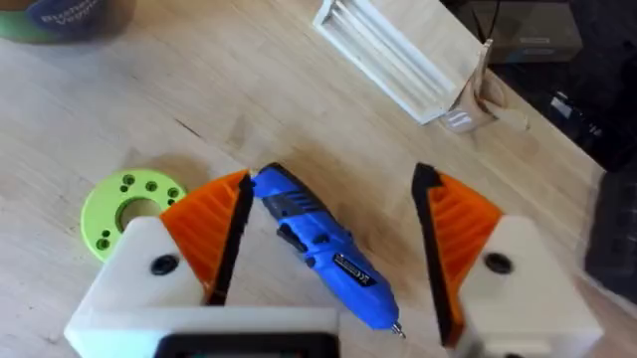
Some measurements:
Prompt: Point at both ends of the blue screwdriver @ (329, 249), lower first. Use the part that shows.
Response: (403, 338) and (262, 169)

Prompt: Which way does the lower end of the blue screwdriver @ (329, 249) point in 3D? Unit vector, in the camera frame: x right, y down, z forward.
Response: x=0.64, y=0.77, z=-0.04

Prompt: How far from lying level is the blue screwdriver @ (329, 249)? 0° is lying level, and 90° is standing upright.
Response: 4 degrees

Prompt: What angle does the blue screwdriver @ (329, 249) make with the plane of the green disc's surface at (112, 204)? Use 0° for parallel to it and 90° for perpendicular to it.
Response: 4 degrees

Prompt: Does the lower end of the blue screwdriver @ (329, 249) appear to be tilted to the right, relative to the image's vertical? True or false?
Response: true

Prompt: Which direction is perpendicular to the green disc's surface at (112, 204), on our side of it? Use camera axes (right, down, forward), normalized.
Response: x=0.31, y=-0.23, z=-0.92

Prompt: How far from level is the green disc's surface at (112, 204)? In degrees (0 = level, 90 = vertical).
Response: 1 degree

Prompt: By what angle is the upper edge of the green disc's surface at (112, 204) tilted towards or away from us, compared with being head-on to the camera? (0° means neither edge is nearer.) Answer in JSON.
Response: {"direction": "away", "degrees": 10}

